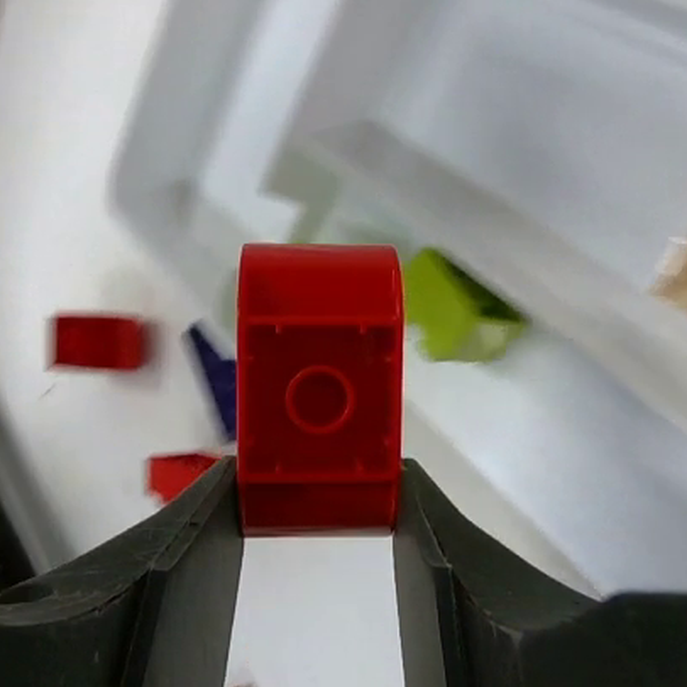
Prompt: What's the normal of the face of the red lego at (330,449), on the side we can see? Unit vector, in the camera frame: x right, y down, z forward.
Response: [0.03, 0.12, -0.99]

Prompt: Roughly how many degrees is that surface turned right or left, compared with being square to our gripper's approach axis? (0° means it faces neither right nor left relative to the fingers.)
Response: 3° right

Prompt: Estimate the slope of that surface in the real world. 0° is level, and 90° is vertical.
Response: 46°

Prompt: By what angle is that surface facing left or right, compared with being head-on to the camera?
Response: 1° right

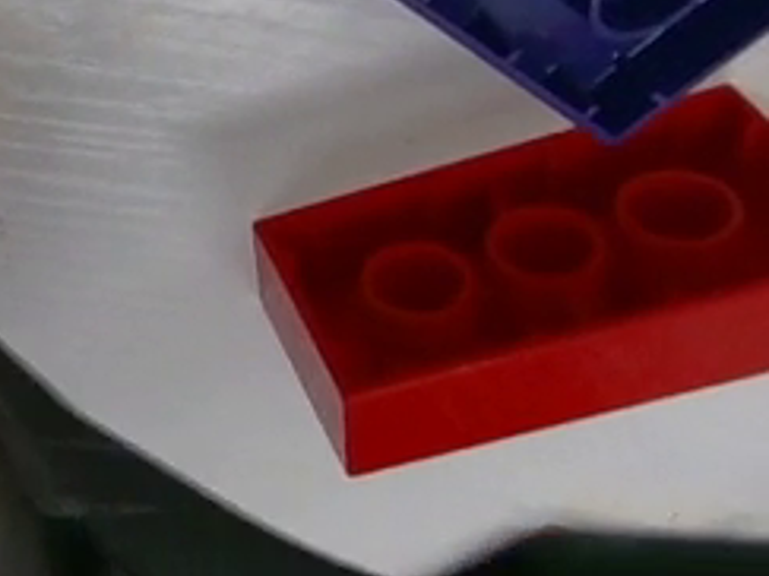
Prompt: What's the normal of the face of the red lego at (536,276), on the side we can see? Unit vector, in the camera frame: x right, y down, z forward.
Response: [0.02, -0.62, -0.79]

